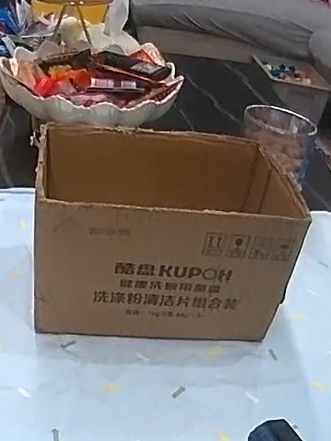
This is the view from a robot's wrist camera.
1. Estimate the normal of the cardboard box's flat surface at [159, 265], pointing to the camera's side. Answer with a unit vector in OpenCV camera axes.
(0.10, 0.58, -0.81)
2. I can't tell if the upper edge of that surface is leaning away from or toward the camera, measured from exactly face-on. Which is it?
Toward.
